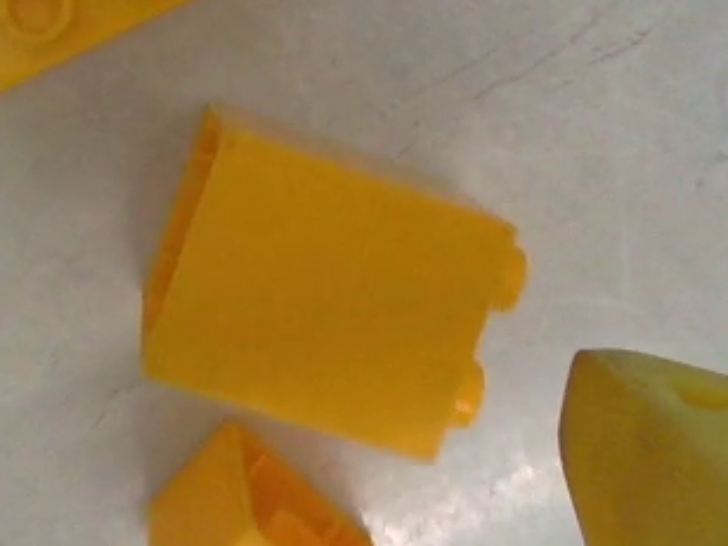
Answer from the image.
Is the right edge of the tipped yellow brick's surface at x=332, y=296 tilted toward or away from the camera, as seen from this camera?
Away
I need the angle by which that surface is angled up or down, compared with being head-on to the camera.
21° down
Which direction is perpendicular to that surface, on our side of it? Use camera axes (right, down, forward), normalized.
x=0.20, y=0.32, z=-0.92
